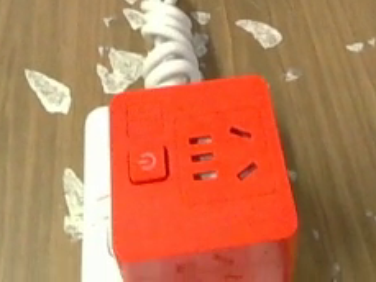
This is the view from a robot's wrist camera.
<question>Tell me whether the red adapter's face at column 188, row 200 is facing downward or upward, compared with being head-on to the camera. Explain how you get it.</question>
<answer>Normal (right, down, forward): x=-0.06, y=-0.44, z=-0.90
Result: Up.</answer>
